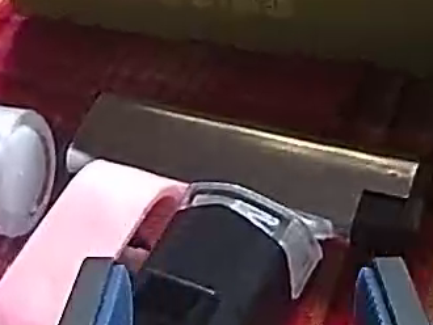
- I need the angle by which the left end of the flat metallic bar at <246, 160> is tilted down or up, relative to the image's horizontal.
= 14° up
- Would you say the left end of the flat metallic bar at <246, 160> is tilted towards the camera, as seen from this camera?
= No
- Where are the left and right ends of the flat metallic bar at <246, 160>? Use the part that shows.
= <80, 119> and <412, 200>
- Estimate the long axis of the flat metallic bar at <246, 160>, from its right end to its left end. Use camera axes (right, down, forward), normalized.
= (-0.90, -0.23, 0.37)
